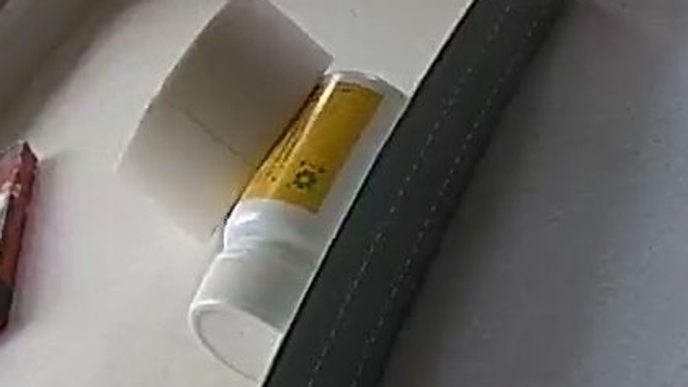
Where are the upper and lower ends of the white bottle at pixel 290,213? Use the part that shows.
370,70 and 220,362
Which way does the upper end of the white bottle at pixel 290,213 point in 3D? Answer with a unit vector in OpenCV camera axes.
[0.42, -0.77, 0.48]
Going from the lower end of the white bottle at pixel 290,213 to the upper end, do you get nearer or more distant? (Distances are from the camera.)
more distant
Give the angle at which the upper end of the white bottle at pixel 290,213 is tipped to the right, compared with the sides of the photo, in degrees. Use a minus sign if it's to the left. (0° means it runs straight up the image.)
27
